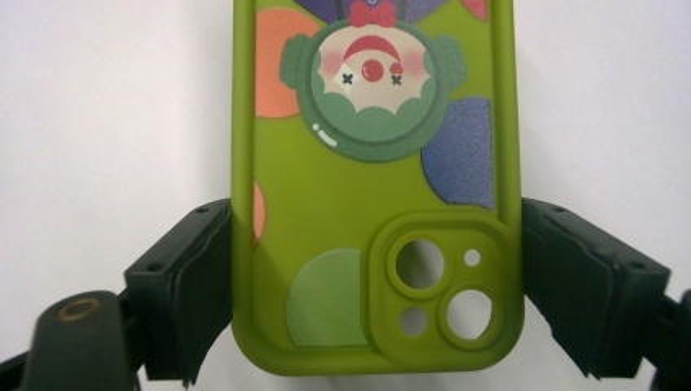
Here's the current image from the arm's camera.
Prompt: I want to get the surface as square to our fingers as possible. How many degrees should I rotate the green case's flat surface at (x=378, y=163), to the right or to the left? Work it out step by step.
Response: Normal (right, down, forward): [0.00, -0.02, -1.00]
Fingers: [-0.01, -0.31, 0.95]
Result: 0°

